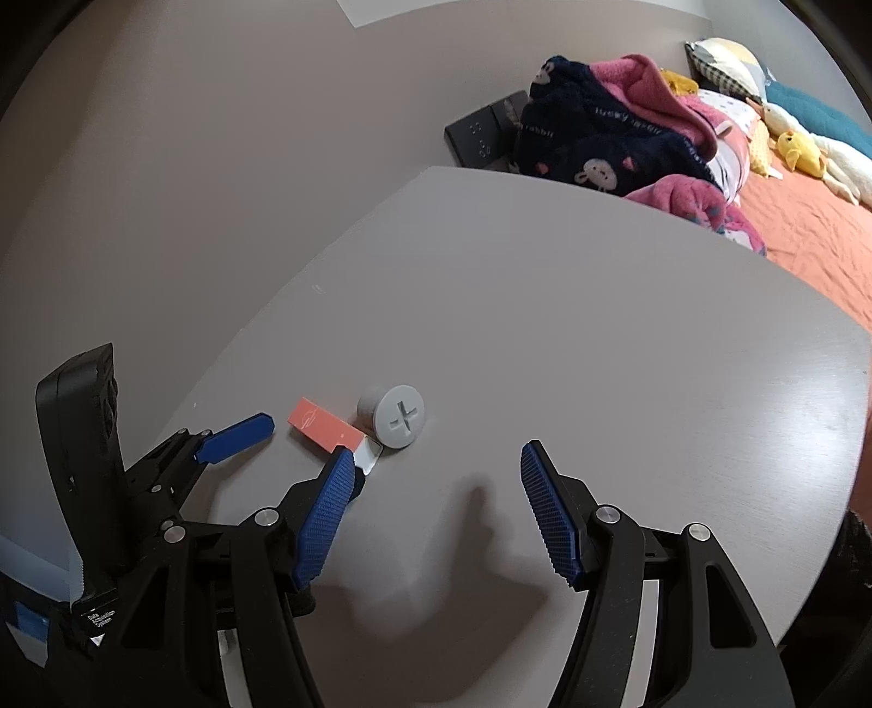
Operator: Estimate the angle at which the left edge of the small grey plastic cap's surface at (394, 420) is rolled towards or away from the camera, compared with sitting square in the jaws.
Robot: Towards by 39°
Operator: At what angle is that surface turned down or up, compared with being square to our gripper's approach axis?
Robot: Up by 3°
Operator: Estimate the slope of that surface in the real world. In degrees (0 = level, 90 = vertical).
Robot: 75°
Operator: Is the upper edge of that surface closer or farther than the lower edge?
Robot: Closer
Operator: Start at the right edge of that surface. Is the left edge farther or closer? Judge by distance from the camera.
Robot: Closer
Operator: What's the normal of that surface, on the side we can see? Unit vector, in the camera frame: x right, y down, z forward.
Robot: [0.63, 0.13, -0.77]
